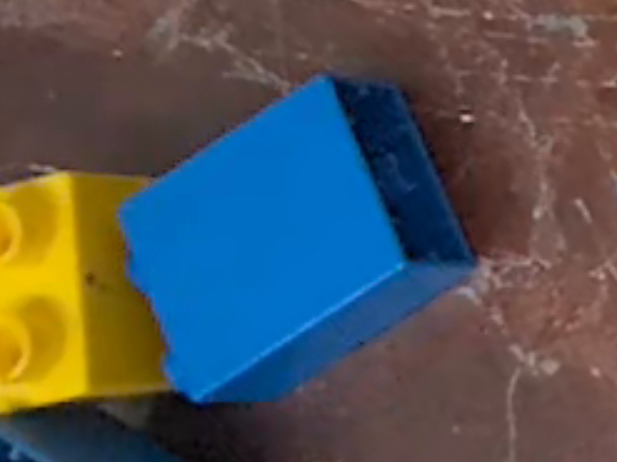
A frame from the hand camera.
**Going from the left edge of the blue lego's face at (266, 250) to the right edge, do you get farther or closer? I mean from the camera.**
Closer

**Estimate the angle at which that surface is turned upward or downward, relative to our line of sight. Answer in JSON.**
{"direction": "up", "degrees": 3}

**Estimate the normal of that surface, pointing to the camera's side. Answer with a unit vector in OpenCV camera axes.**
[-0.65, -0.05, -0.76]

